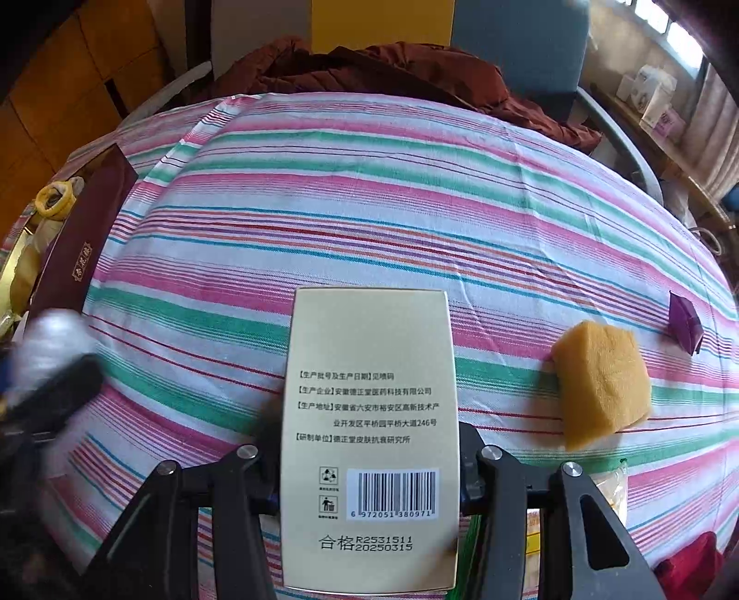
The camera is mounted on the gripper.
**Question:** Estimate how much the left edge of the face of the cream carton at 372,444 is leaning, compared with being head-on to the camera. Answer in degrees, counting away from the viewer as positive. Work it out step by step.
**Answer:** Normal (right, down, forward): x=0.01, y=-0.50, z=-0.87
Result: -1

